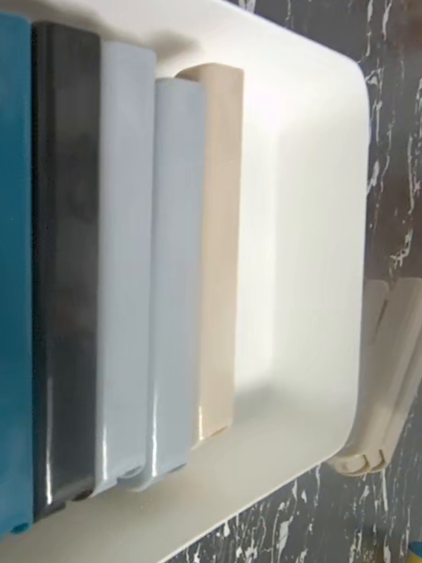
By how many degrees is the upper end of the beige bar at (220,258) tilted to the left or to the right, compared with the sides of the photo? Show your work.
Ends: upper (224,60); lower (216,443)
Result: to the right by 1 degree
